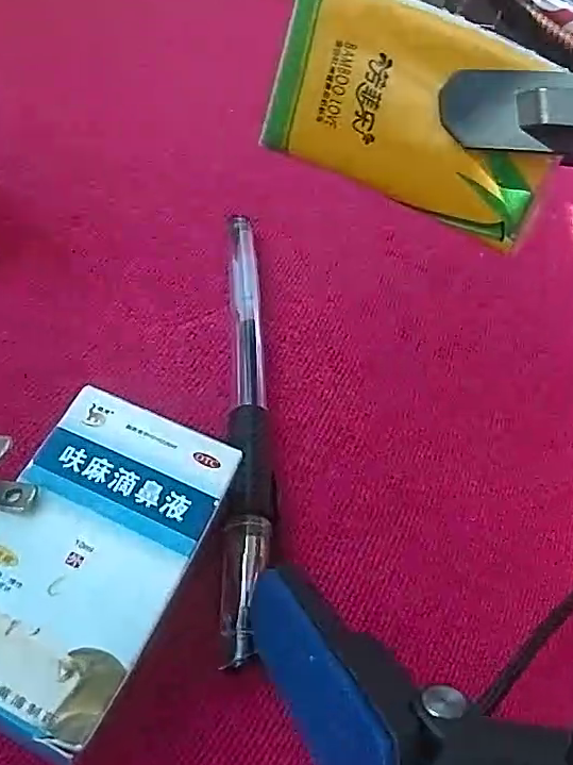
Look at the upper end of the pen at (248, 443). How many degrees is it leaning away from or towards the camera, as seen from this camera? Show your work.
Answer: Ends: upper (241, 216); lower (236, 670)
Axis, lower to upper (right, down, forward): (-0.05, -0.73, 0.68)
Result: 43° away.
